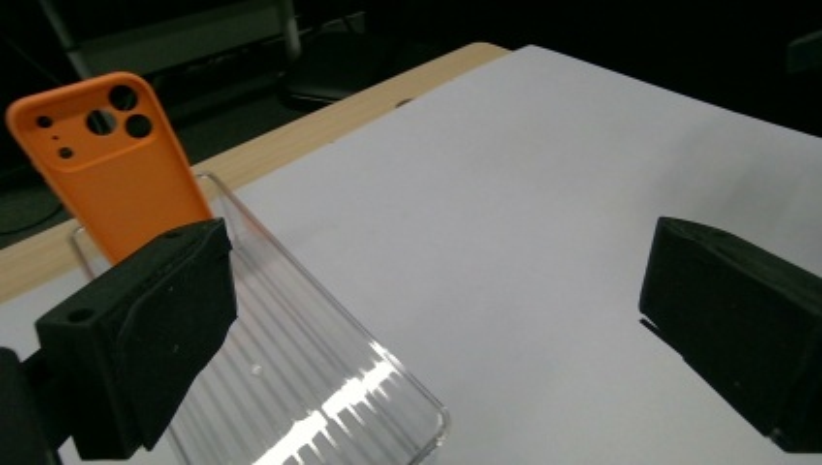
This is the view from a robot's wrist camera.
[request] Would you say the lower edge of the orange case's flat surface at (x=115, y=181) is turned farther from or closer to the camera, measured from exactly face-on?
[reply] Farther
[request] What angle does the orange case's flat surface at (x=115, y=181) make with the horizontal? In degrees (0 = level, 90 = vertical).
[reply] 76 degrees
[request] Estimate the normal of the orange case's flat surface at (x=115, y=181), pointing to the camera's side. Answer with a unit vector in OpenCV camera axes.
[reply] [0.65, 0.36, -0.67]
